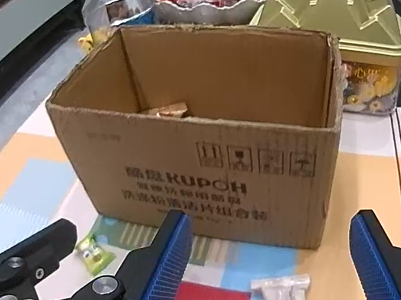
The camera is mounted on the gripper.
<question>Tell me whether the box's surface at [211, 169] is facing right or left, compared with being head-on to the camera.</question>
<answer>left</answer>
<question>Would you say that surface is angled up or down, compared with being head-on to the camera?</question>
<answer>down</answer>
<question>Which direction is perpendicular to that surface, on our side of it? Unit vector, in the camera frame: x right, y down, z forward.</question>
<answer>[-0.29, 0.70, -0.65]</answer>
